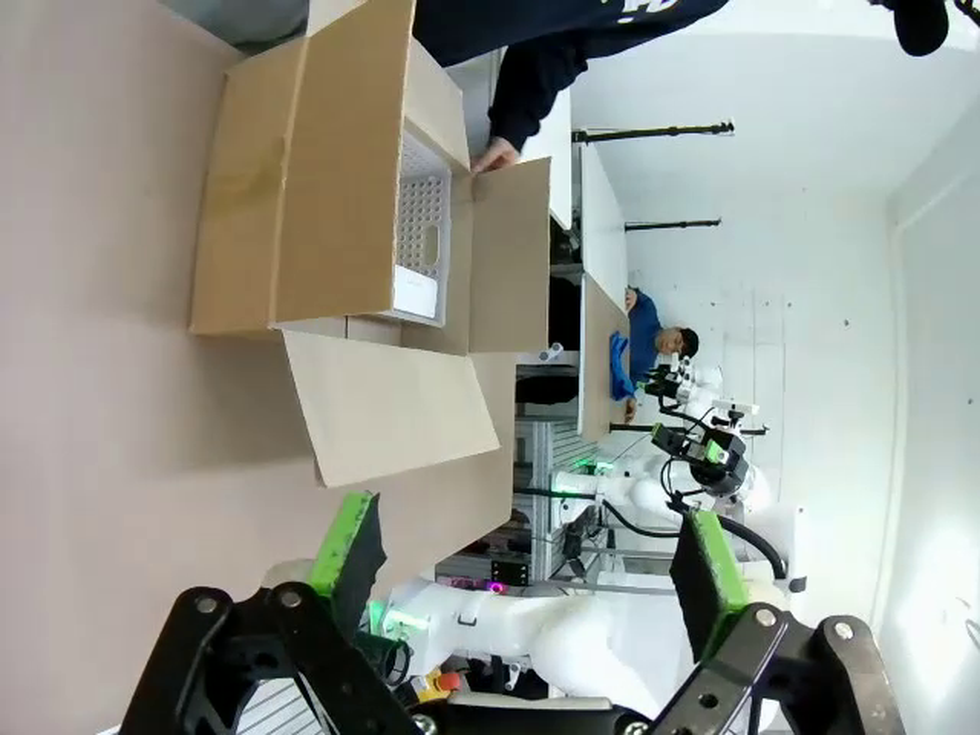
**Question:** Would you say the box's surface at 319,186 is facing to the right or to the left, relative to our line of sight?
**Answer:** to the left

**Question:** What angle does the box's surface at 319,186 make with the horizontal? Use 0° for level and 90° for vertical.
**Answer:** 85°

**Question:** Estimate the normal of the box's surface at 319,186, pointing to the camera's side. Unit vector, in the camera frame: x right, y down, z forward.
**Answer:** x=-0.45, y=-0.03, z=-0.89

